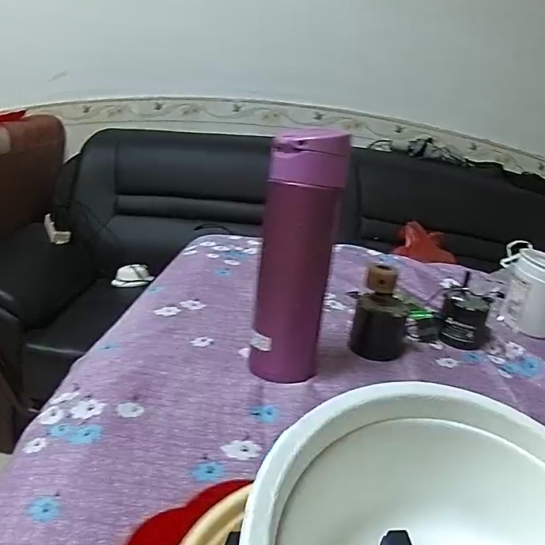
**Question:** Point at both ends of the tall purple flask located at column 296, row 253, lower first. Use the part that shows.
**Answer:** column 274, row 381 and column 320, row 127

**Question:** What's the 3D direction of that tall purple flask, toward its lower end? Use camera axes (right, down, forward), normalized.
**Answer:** [-0.15, 0.96, 0.22]

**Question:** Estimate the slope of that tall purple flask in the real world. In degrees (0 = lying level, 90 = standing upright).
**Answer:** 83°

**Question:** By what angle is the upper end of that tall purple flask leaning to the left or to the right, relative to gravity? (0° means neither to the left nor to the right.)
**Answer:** 2° right

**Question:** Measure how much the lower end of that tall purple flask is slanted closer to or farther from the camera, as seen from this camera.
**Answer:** 11° farther

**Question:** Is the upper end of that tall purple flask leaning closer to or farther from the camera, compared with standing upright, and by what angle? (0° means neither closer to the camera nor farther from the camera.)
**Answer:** 7° farther

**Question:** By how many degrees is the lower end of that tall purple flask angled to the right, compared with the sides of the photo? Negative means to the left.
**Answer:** -10

